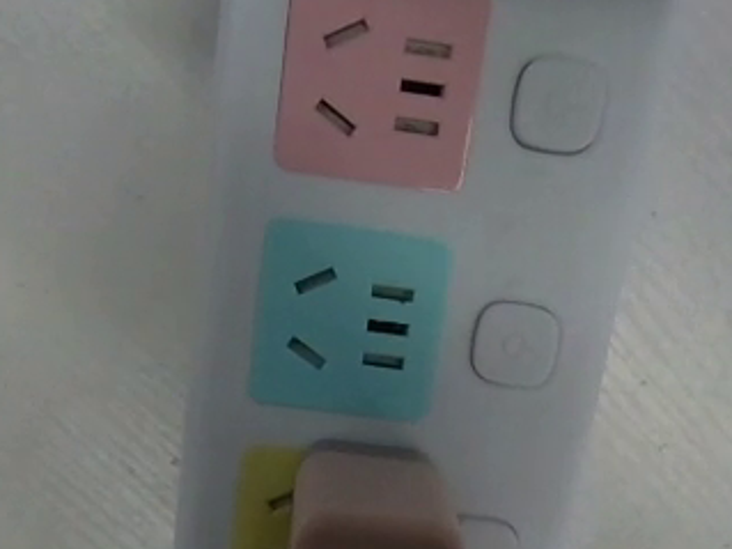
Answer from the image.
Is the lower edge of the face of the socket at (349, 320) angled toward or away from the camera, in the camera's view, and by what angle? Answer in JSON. {"direction": "away", "degrees": 6}
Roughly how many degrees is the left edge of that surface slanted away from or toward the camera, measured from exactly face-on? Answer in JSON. {"direction": "none", "degrees": 0}
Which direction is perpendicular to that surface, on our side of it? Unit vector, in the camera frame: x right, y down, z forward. [0.02, 0.05, -1.00]
